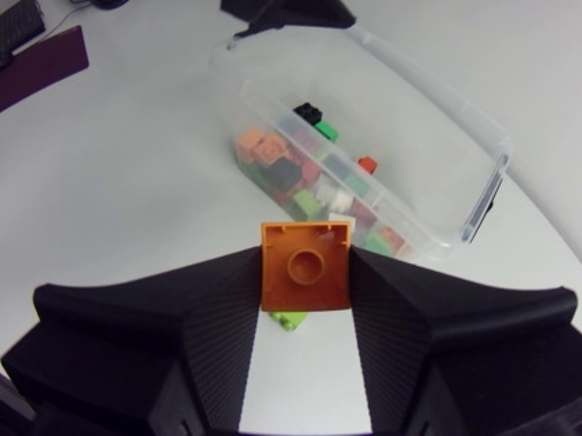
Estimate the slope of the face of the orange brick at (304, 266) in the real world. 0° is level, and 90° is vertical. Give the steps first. Normal (right, down, forward): x=-0.03, y=-0.07, z=-1.00
Up: x=0.13, y=-0.47, z=-0.87
Result: 26°
